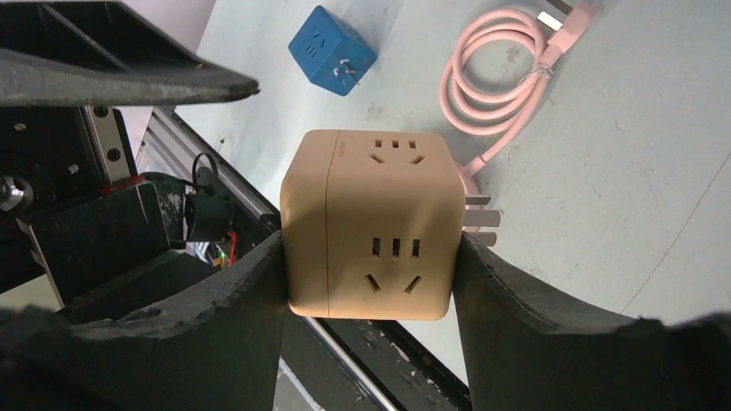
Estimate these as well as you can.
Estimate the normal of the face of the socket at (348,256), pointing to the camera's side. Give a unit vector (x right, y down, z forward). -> x=-0.03, y=0.44, z=-0.90
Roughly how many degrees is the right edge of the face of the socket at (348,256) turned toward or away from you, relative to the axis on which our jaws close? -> 0 degrees.
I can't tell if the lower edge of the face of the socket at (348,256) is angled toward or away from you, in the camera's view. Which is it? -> Away from me.
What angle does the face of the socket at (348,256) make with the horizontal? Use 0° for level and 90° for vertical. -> 45 degrees.
